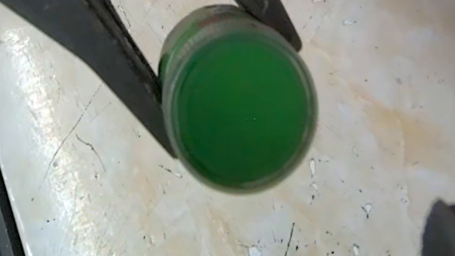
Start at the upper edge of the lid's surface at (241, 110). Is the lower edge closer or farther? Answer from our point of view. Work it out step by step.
Normal (right, down, forward): x=0.11, y=0.27, z=-0.96
Result: farther
